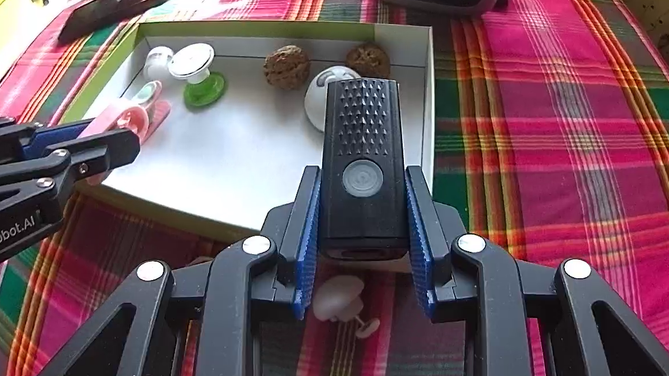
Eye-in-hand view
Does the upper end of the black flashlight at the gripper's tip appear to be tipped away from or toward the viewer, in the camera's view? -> away from the viewer
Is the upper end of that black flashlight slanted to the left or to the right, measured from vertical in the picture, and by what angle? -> 1 degree to the left
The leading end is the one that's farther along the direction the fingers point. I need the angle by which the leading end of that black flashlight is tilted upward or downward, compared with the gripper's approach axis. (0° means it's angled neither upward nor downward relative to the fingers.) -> 35 degrees upward
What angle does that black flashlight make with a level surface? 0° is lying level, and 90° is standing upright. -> 4 degrees
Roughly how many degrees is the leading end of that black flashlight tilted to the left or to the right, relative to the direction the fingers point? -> 1 degree to the left
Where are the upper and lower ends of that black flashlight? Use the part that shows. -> (360, 78) and (364, 260)
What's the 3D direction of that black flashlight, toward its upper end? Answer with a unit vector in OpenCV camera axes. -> x=0.02, y=-0.92, z=0.40
